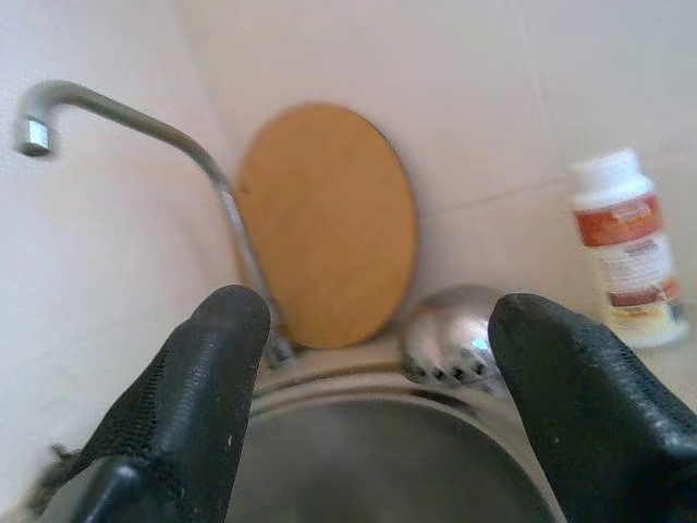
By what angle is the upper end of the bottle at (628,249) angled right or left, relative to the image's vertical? left by 12 deg
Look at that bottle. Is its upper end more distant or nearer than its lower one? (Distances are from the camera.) nearer
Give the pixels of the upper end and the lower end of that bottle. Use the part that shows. (608,154) and (650,347)
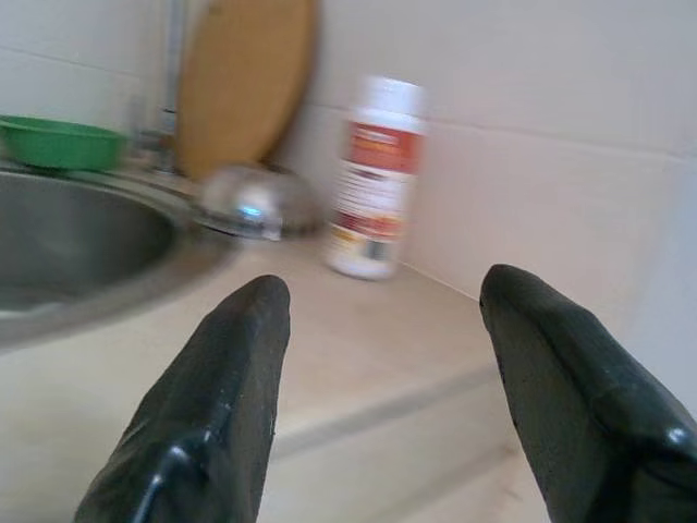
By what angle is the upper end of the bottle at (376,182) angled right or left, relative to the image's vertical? right by 13 deg
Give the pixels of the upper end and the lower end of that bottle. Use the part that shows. (399,80) and (355,276)
